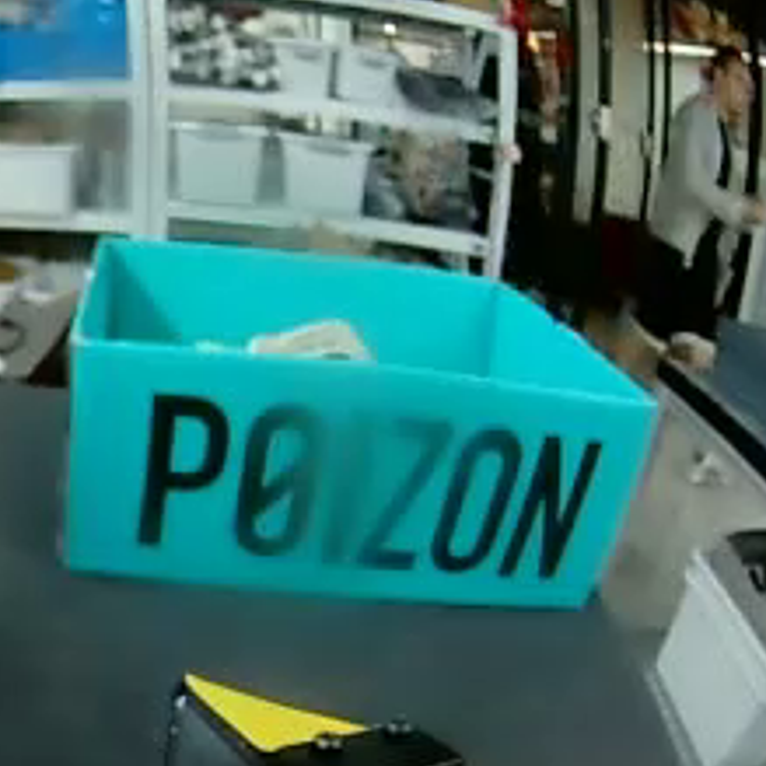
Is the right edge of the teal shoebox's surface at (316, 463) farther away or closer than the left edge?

Farther away.

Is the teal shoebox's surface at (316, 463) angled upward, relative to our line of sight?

No.

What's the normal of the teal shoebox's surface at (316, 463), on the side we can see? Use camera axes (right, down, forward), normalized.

[0.26, 0.37, -0.89]

